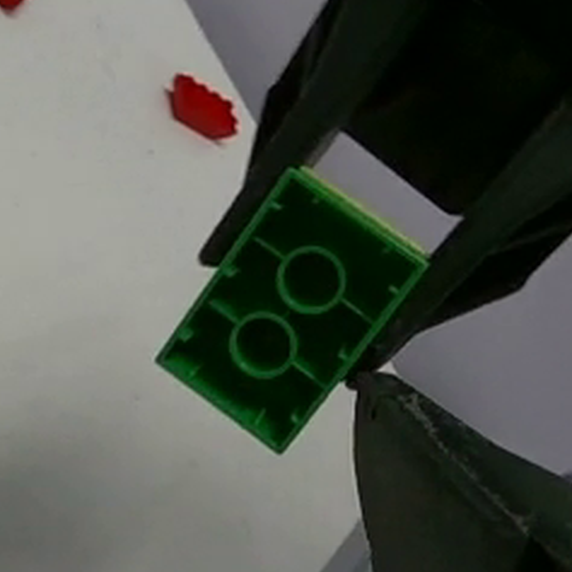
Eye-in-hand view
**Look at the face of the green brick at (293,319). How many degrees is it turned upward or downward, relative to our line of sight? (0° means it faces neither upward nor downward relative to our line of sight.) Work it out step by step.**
Normal (right, down, forward): x=-0.08, y=0.10, z=-0.99
Result: down by 7 deg

